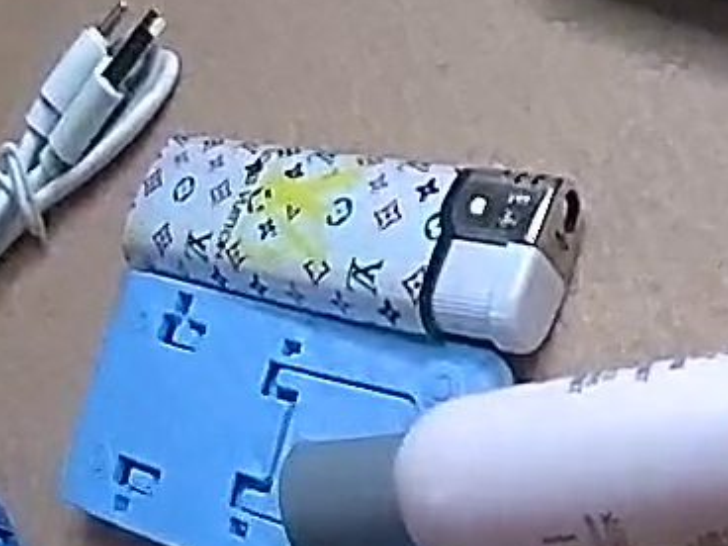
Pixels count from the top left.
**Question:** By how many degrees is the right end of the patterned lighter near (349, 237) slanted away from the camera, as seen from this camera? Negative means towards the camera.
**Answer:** -43

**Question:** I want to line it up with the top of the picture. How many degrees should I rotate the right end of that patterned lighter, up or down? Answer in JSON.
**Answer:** {"turn": "up", "degrees": 9}

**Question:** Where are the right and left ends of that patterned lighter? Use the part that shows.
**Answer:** (575, 271) and (128, 200)

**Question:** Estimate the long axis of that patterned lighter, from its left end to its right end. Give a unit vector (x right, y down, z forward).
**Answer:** x=0.75, y=0.11, z=-0.65

